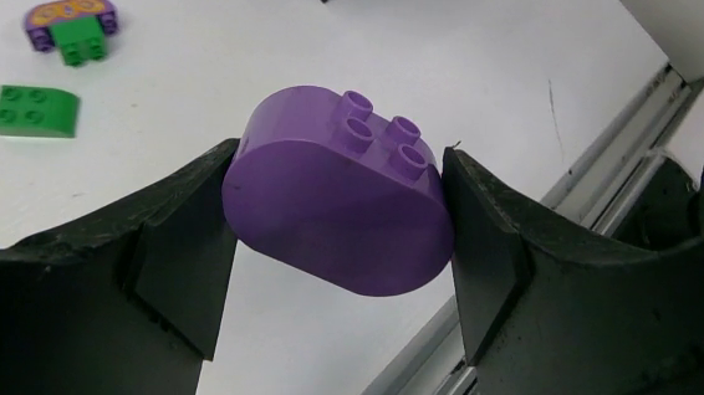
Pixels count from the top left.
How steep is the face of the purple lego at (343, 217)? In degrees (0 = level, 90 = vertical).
51°
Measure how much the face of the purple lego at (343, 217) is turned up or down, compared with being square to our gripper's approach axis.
28° up
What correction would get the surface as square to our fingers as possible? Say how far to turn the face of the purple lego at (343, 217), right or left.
0°
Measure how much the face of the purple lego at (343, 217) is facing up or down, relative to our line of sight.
36° down
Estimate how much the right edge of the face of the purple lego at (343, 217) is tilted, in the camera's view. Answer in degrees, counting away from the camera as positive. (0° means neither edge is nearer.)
-3
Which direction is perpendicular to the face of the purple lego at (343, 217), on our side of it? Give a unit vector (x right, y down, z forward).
[-0.02, 0.55, -0.83]
